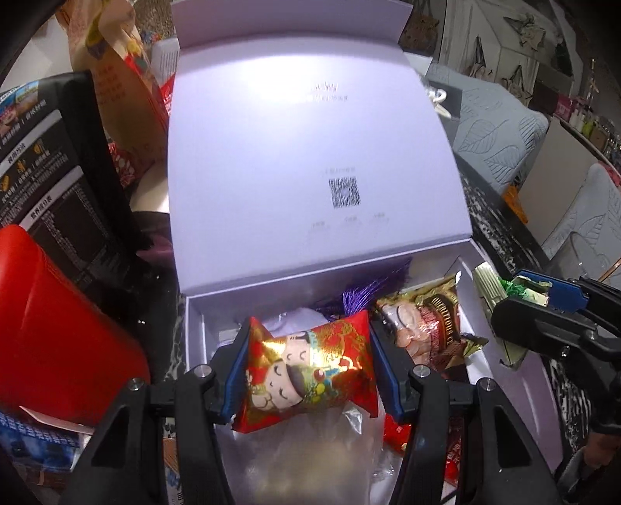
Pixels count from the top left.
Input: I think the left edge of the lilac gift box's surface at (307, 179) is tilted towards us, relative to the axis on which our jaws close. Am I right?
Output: Yes.
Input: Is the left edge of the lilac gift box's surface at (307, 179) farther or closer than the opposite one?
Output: Closer.
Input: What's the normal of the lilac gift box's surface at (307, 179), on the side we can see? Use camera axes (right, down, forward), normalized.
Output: x=0.17, y=-0.05, z=-0.98
